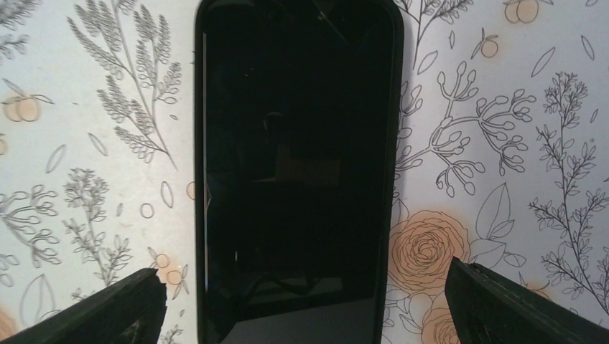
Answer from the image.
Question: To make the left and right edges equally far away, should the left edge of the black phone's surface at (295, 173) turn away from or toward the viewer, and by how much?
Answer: 0 degrees.

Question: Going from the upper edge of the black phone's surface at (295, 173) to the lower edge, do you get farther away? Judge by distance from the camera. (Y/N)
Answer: Y

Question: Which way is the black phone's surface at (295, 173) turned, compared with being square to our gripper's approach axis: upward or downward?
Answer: Up.

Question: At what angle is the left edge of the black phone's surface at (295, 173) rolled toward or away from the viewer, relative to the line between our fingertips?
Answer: 4 degrees toward.

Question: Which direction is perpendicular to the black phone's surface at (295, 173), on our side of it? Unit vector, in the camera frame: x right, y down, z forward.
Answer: (0.02, 0.16, -0.99)

